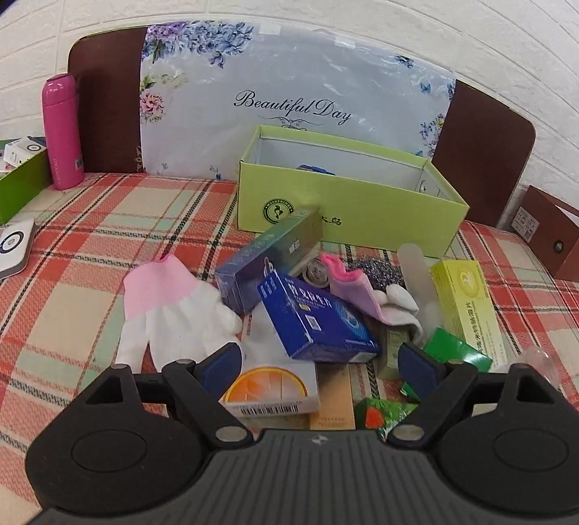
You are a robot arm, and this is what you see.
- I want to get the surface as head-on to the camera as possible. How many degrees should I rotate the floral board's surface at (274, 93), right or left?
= Turn it 3° right
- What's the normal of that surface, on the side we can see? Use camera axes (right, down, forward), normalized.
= [0.00, 0.62, -0.78]
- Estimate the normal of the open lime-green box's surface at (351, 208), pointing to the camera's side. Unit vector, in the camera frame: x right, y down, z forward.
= [-0.02, 0.67, -0.74]
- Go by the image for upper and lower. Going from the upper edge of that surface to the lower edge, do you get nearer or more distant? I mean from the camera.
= More distant
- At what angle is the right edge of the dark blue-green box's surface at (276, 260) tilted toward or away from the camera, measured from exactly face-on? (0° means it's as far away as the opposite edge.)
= 53° away from the camera
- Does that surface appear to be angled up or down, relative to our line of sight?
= Down
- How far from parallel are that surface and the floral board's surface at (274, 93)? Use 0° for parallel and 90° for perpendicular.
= 60°
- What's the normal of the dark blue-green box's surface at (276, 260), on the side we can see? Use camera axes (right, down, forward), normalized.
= [0.82, 0.10, -0.56]
